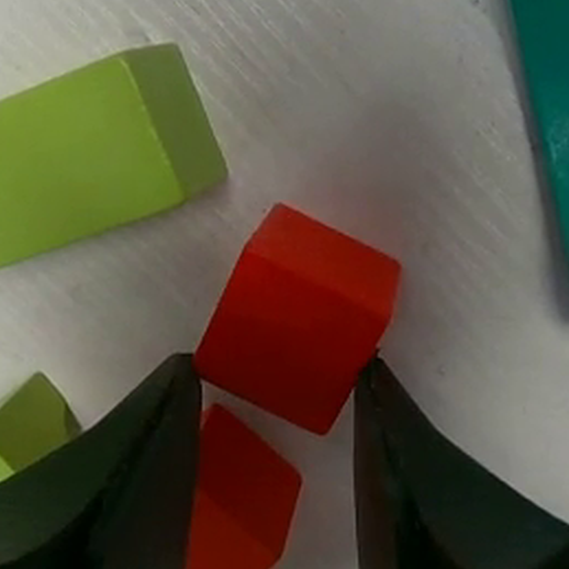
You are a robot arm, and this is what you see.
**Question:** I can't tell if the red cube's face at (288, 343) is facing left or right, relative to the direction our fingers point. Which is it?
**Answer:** Left.

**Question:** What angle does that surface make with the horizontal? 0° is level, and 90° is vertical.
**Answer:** 4 degrees.

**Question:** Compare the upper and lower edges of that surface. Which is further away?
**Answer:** Lower.

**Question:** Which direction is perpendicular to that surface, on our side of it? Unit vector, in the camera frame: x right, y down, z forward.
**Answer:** [-0.17, 0.28, -0.94]

